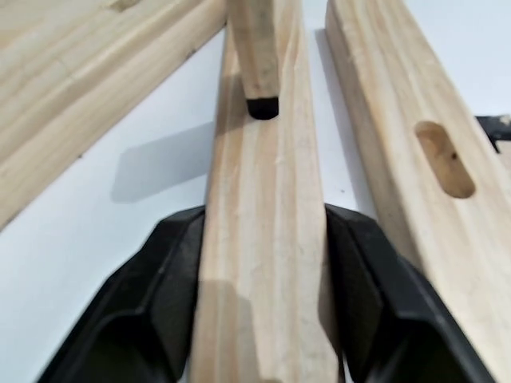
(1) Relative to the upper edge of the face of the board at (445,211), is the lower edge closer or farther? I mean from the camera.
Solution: closer
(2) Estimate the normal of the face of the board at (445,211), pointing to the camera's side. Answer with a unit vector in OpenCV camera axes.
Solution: (0.01, -0.45, -0.89)
